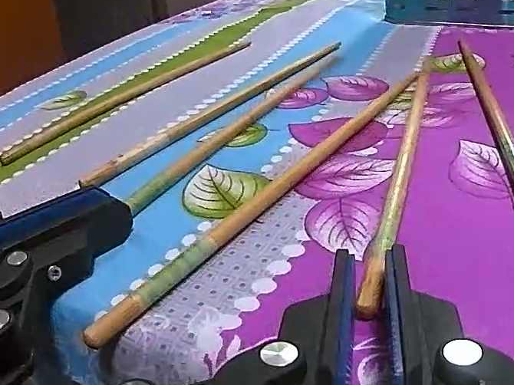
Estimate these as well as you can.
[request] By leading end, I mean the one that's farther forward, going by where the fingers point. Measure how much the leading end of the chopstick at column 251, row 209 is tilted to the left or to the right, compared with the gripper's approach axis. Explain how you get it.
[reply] Ends: right column 419, row 73; left column 87, row 345
Axis, left to right (right, down, forward): x=0.63, y=-0.49, z=0.61
Fingers: x=0.22, y=-0.37, z=0.91
Result: right by 28 degrees
